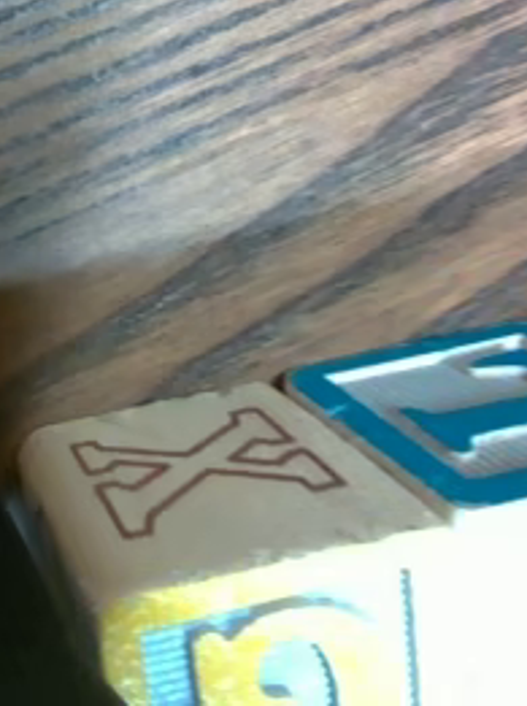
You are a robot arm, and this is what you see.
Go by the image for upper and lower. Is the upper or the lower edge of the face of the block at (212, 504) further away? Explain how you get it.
Normal (right, down, forward): (-0.02, -0.85, -0.52)
Result: the upper edge
